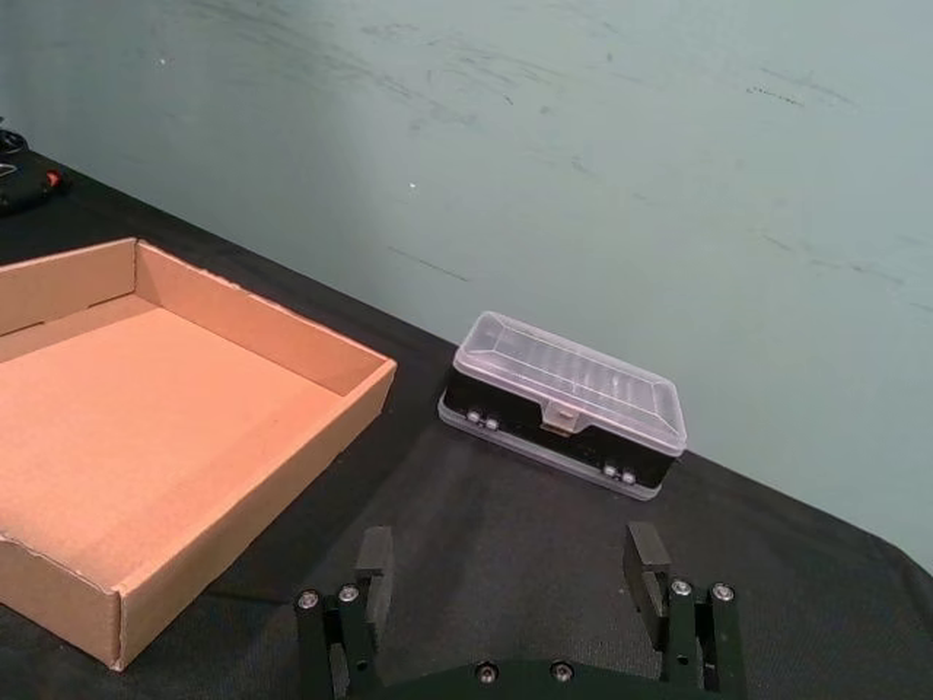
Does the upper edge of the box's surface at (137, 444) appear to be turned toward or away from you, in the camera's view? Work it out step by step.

Normal (right, down, forward): (0.31, -0.84, -0.45)
Result: away

